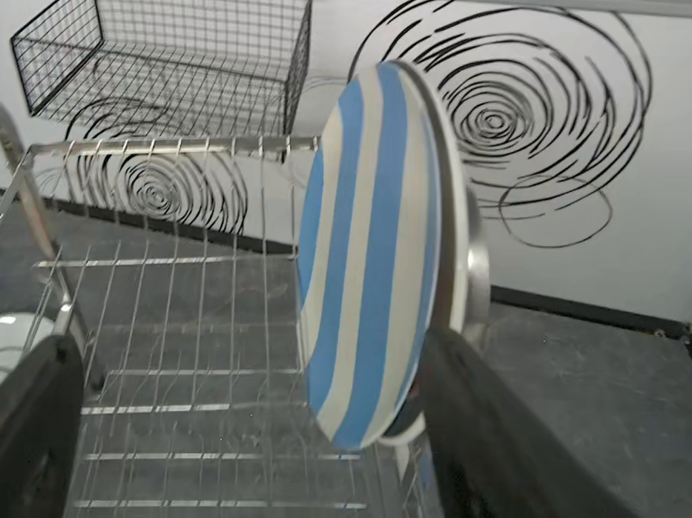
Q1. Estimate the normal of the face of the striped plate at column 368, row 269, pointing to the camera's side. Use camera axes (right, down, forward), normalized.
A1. x=-0.91, y=-0.12, z=-0.39

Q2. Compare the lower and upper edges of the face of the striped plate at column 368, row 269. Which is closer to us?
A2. The lower edge

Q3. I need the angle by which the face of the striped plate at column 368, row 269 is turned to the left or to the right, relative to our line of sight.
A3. To the left by 64°

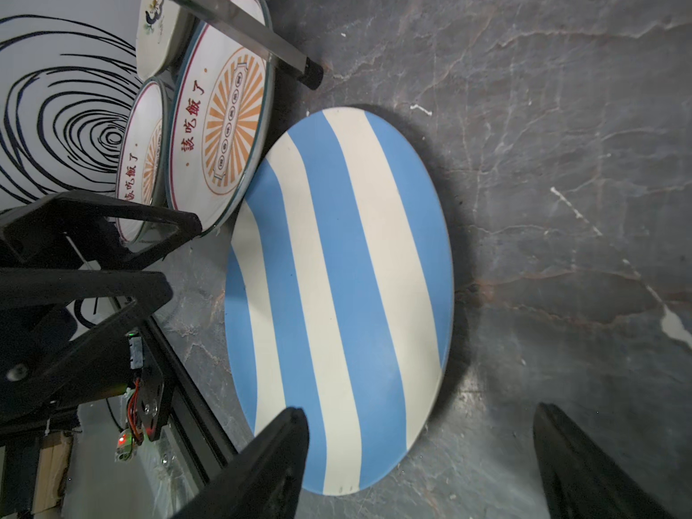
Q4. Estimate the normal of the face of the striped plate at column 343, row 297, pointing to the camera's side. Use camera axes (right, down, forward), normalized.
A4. x=-0.75, y=-0.05, z=-0.66

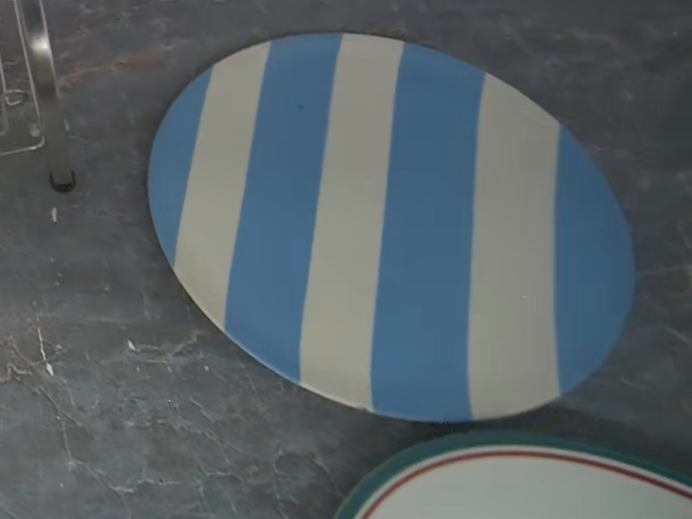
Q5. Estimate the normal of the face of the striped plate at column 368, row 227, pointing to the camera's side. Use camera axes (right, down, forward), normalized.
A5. x=0.27, y=-0.23, z=-0.93

